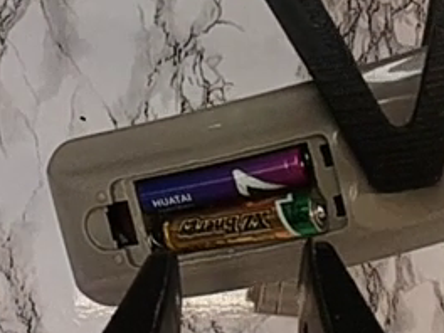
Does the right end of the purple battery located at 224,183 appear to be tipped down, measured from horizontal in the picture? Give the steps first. Ends: right 309,165; left 138,200
Result: no
